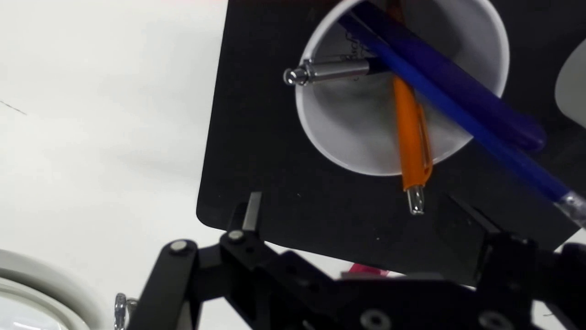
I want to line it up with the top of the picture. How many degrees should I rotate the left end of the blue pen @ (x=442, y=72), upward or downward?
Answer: Turn it downward by 39 deg
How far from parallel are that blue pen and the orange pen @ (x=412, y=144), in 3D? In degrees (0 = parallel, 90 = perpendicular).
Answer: 35 deg
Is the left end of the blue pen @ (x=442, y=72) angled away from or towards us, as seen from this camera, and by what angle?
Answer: Away from us by 24 deg
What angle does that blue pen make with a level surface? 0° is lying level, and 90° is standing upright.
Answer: 49 deg
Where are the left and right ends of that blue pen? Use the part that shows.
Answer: (x=356, y=3) and (x=539, y=150)
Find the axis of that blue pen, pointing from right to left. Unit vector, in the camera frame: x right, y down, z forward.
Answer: (-0.52, -0.73, 0.45)
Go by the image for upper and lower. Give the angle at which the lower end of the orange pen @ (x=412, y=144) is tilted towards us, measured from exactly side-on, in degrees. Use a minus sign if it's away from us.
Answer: 20
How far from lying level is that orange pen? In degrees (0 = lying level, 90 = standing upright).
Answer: 51 deg
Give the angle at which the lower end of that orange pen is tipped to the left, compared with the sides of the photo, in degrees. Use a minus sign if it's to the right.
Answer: -6
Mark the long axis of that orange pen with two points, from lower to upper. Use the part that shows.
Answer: (x=420, y=214) and (x=405, y=73)
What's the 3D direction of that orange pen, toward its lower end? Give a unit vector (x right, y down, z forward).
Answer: (-0.01, 0.96, -0.29)
